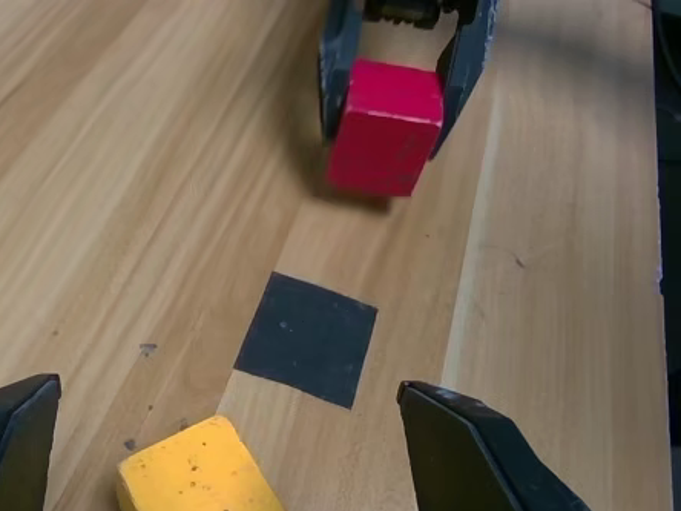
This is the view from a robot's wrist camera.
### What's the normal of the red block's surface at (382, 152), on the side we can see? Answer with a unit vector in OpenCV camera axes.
(-0.13, 0.66, -0.74)

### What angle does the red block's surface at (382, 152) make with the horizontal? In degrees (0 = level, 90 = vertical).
88 deg

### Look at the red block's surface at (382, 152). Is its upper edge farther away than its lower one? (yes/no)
no

